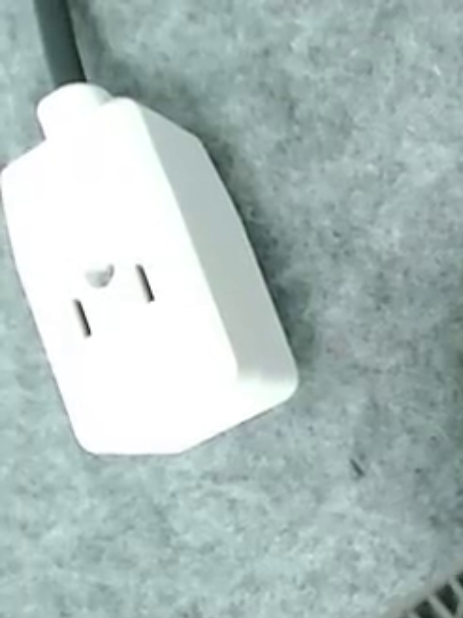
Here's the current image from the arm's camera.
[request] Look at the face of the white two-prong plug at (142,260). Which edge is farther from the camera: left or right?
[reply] left
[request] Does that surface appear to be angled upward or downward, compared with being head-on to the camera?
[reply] up
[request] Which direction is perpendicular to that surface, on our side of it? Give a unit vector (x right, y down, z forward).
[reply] (-0.57, -0.17, -0.81)
